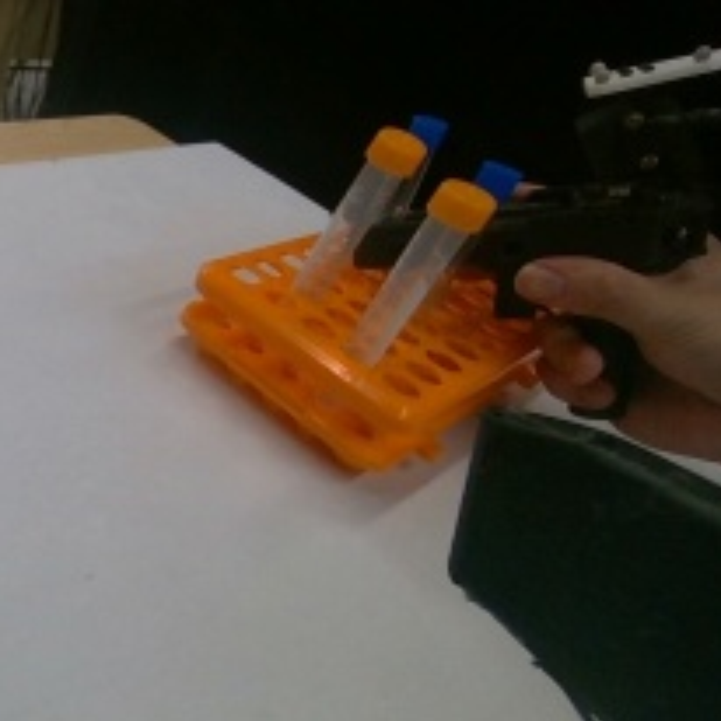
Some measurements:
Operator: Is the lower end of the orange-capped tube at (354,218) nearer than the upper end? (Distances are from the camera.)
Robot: No
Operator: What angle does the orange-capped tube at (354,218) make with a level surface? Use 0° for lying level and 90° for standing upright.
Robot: 82 deg
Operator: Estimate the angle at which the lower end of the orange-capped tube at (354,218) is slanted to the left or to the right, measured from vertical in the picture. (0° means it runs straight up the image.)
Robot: Left by 33 deg
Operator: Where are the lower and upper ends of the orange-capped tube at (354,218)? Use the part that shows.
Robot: (304,295) and (410,134)
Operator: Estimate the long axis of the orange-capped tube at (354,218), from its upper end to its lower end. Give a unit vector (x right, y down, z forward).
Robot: x=-0.49, y=0.68, z=0.54
